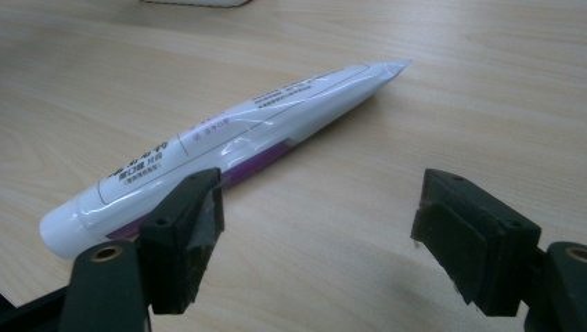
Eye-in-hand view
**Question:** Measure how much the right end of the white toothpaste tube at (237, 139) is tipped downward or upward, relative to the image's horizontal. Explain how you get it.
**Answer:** Ends: right (407, 57); left (39, 235)
Result: Upward by 26°

